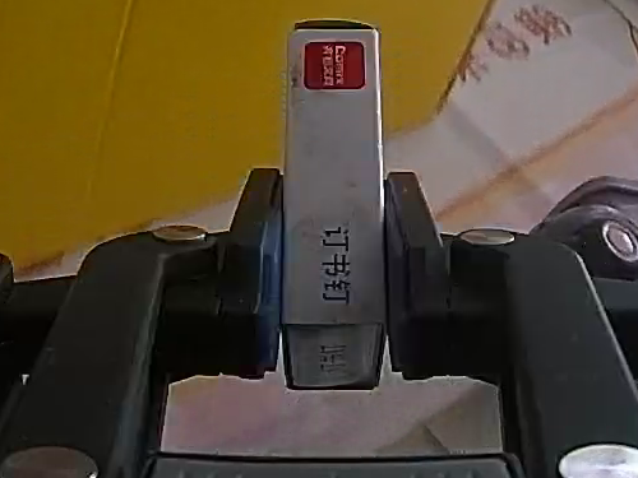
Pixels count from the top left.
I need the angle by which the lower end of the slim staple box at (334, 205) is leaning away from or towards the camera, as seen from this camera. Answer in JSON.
{"direction": "towards", "degrees": 26}

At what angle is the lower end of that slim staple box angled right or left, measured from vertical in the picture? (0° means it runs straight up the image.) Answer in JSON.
{"direction": "none", "degrees": 0}

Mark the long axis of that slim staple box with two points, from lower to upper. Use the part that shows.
(333, 389) and (334, 20)

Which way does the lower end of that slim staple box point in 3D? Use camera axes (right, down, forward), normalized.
(-0.01, 0.92, -0.39)

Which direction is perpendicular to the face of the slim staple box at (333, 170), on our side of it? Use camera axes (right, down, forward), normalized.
(-0.04, -0.43, -0.90)

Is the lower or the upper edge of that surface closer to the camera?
Lower.

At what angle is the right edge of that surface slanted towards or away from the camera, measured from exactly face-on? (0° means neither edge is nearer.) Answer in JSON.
{"direction": "towards", "degrees": 2}

